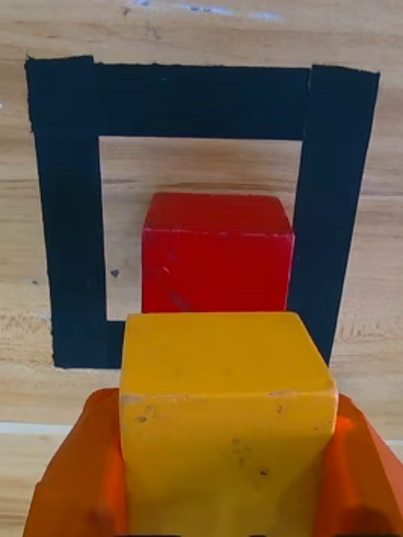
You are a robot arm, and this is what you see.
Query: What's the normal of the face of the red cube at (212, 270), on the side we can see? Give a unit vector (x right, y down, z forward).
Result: (-0.02, 0.33, -0.94)
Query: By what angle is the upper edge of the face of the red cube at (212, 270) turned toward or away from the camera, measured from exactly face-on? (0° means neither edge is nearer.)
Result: 20 deg toward
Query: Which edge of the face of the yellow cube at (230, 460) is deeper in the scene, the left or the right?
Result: right
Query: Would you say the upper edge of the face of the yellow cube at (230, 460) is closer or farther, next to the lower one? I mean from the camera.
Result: closer
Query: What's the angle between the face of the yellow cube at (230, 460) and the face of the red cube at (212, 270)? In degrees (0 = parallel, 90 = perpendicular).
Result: 5 deg
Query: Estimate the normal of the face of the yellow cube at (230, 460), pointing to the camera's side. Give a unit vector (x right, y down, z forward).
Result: (0.07, 0.34, -0.94)
